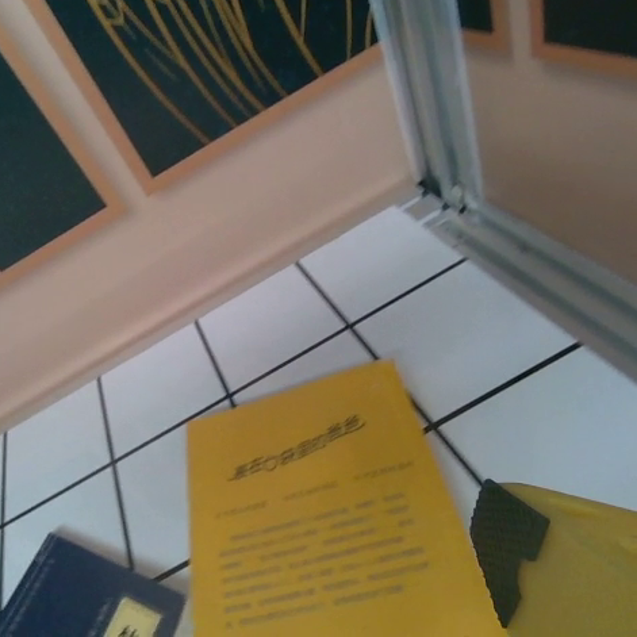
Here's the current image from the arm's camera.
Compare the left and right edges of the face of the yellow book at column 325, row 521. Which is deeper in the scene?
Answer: Left
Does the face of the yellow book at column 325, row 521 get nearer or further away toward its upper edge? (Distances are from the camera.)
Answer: Further away
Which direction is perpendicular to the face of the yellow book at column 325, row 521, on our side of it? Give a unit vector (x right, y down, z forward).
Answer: x=-0.27, y=-0.67, z=-0.69
